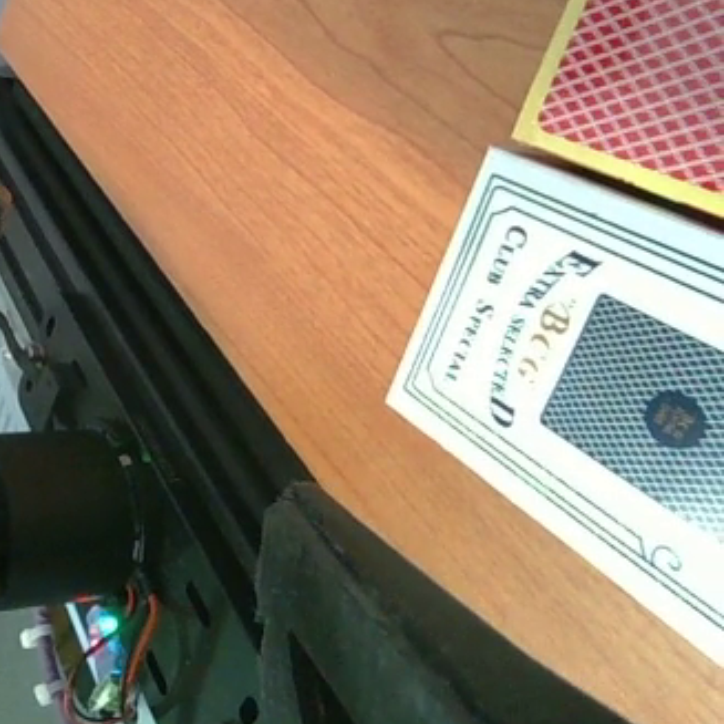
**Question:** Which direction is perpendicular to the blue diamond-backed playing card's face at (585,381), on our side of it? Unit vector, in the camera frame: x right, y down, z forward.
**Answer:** (-0.69, 0.03, -0.72)

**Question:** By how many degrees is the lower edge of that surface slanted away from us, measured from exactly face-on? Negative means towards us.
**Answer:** 3

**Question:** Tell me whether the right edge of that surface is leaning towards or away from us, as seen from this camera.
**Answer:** towards

